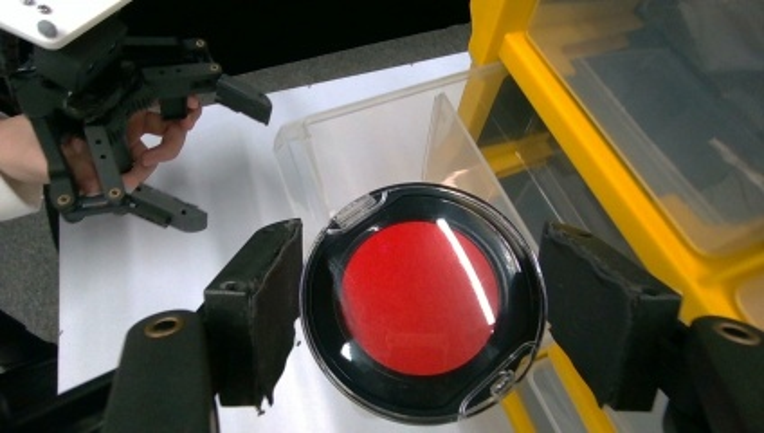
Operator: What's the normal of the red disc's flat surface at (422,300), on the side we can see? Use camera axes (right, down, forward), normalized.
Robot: [-0.02, -0.48, -0.88]
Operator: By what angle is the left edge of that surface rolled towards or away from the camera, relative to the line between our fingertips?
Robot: away by 2 deg
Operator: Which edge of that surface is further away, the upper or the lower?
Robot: upper
